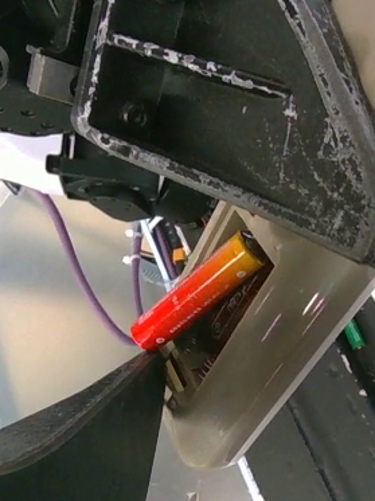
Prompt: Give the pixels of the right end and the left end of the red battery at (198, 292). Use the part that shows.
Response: (255, 243) and (139, 344)

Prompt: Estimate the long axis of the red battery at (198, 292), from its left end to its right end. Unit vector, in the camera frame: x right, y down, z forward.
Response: x=0.68, y=-0.63, z=-0.38

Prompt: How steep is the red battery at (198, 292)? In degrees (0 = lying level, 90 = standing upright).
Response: 6 deg

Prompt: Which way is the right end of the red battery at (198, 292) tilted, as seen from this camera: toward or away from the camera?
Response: toward

